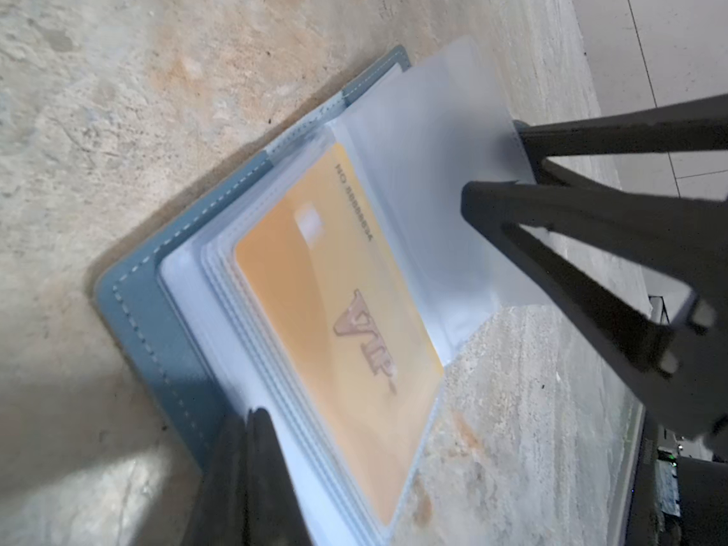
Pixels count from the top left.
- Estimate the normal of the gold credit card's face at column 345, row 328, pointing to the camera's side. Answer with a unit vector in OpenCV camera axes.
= [0.83, -0.08, -0.56]
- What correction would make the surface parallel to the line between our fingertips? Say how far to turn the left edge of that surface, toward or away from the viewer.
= Turn it away from the viewer by 40°
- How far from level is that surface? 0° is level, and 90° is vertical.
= 1°
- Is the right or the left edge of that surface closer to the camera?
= Left
